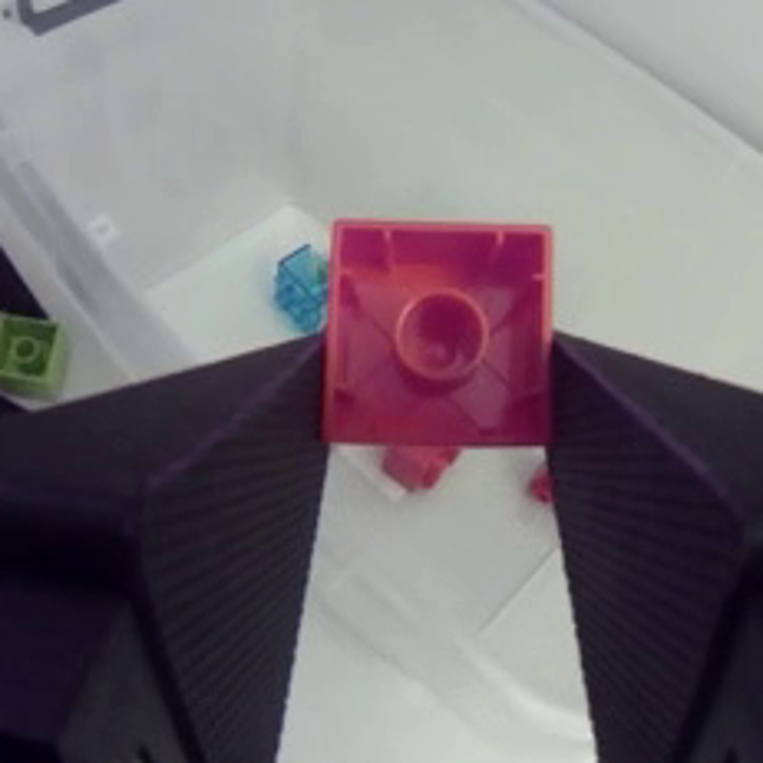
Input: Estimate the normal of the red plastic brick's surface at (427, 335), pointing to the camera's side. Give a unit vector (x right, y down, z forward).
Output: (-0.06, 0.03, -1.00)
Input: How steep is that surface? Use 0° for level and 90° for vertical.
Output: 31°
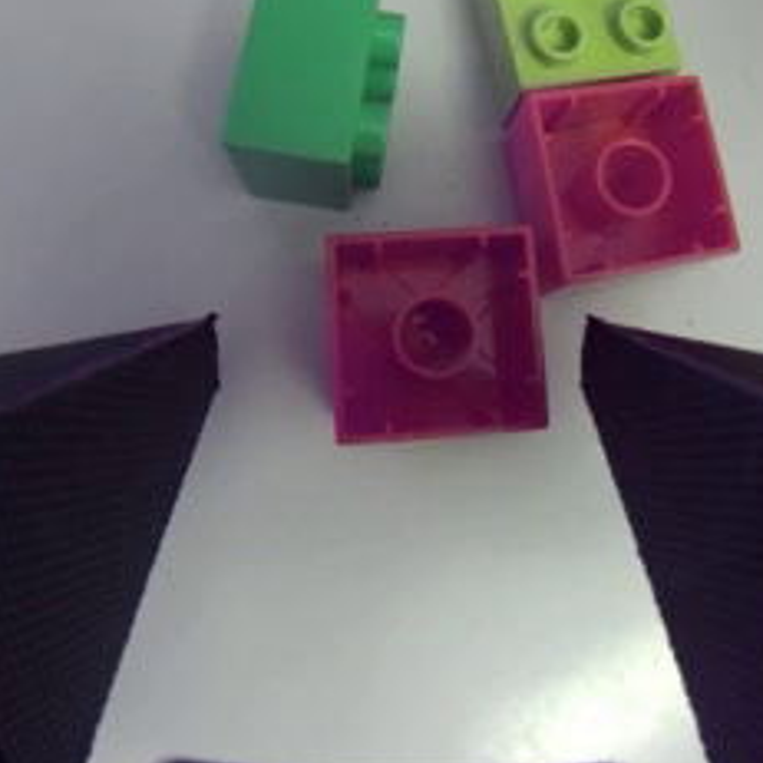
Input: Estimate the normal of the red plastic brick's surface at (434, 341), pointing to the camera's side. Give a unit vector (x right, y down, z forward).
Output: (-0.02, -0.07, -1.00)
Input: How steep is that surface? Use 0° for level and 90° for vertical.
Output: 5°
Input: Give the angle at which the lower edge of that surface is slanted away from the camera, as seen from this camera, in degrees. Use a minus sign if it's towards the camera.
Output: -7
